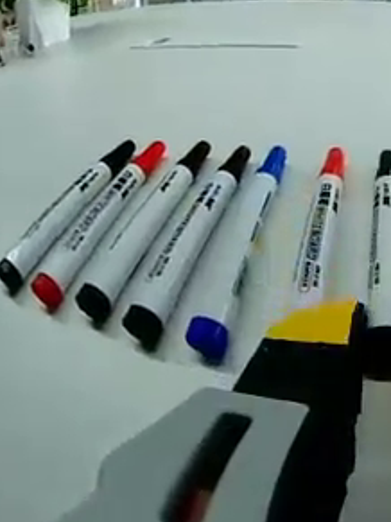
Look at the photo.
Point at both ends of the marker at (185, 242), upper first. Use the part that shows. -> (247, 147) and (131, 339)
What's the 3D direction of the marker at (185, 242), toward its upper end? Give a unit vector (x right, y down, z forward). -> [0.41, -0.71, 0.57]
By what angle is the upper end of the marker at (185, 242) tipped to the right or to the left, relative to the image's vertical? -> 31 degrees right.
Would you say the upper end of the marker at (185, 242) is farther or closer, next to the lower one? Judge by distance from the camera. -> Farther.
